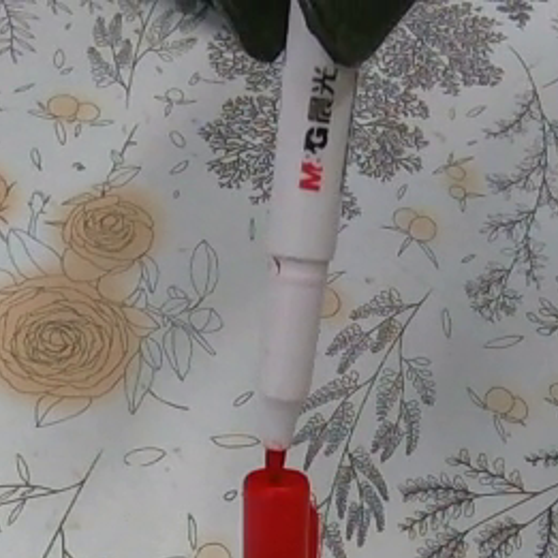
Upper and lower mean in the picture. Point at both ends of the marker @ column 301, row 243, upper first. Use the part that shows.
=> column 326, row 3 and column 280, row 450
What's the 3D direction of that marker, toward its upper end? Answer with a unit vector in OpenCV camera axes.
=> x=0.10, y=-0.98, z=-0.18
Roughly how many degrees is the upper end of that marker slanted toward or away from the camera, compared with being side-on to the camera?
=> 8 degrees toward.
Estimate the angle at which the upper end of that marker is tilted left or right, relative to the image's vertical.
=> 6 degrees right.
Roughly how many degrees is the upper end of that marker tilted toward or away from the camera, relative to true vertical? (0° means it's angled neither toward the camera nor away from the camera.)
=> 38 degrees away.
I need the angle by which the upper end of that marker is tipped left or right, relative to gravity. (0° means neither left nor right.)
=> 12 degrees left.
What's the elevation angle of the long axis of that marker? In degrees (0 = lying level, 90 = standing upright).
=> 51 degrees.
